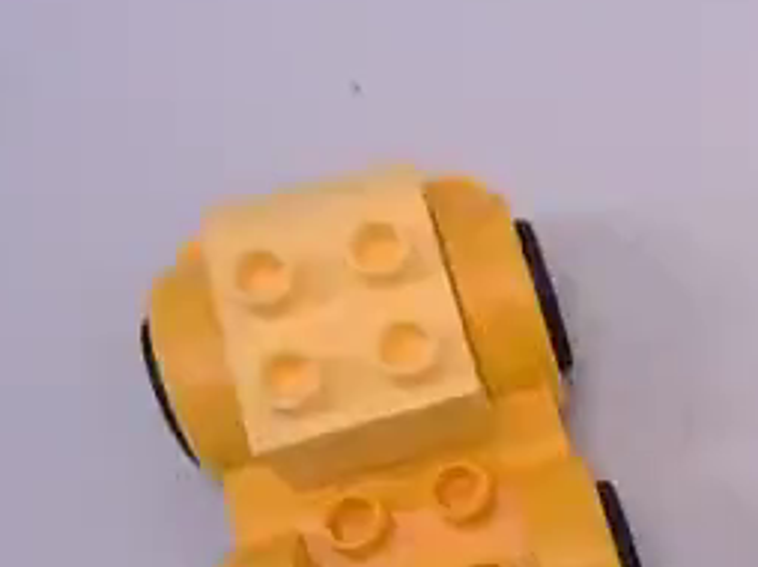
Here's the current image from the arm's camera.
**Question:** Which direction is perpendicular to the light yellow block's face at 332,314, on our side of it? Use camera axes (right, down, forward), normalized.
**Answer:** [-0.20, -0.41, -0.89]

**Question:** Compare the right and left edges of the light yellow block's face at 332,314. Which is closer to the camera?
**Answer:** The right edge.

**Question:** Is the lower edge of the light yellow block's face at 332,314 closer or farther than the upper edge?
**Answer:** Closer.

